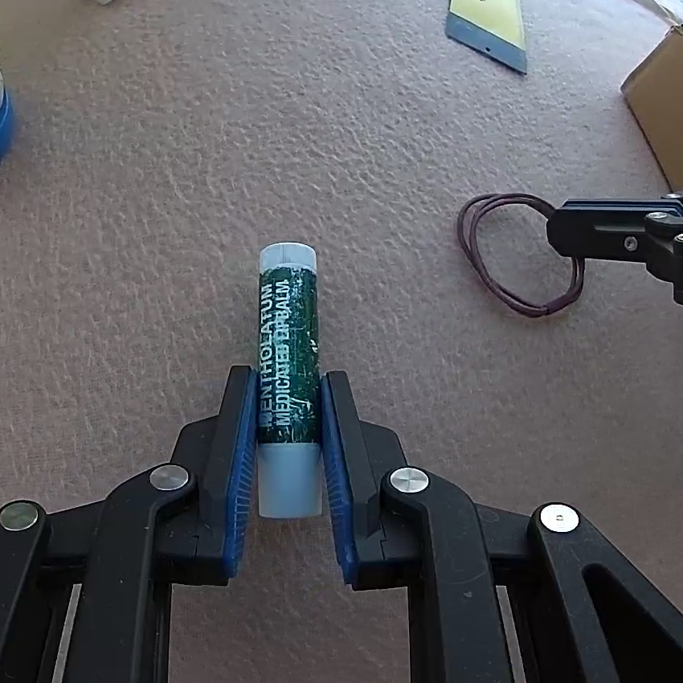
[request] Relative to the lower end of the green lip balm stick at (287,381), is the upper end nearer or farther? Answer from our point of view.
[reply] farther
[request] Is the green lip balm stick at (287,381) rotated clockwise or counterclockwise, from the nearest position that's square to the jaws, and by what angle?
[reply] clockwise by 1°
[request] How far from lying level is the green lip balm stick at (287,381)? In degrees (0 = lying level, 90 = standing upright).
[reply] 2°
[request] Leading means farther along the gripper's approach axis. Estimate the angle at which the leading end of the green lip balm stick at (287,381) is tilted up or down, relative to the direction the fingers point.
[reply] up by 50°
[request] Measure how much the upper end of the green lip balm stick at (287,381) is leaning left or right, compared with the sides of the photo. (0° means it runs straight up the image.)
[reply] 0°
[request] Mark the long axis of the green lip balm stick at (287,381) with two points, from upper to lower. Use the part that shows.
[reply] (288,243) and (286,518)
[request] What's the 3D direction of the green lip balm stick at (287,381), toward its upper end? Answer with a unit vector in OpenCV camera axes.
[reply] [-0.03, -0.97, 0.24]
